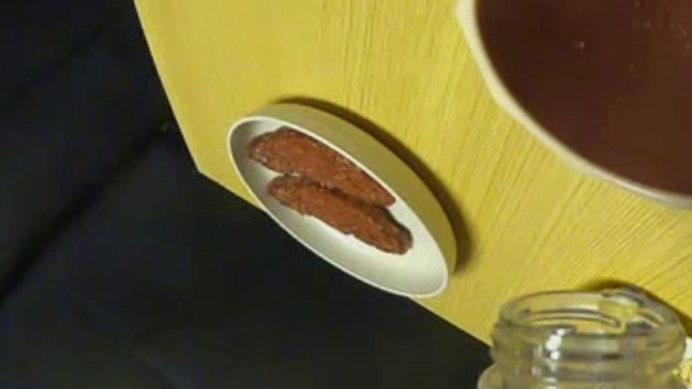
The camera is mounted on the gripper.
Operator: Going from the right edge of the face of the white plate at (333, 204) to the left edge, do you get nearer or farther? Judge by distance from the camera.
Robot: farther
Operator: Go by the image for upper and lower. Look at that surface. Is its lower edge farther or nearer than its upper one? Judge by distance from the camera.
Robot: farther
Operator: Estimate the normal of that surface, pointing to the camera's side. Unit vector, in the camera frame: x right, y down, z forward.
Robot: [-0.60, 0.68, -0.42]
